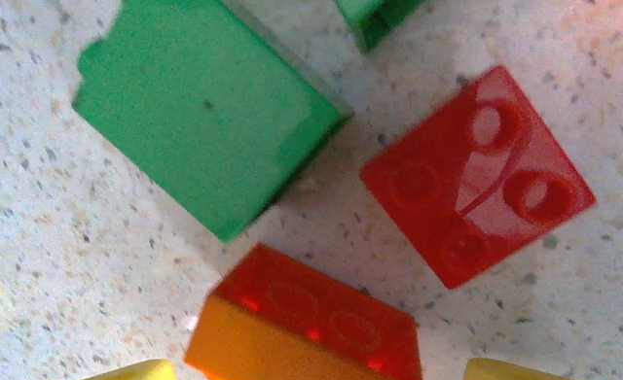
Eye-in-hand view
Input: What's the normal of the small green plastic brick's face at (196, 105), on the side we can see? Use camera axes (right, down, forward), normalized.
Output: [-0.22, 0.22, -0.95]
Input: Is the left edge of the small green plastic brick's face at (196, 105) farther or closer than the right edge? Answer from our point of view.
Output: Farther
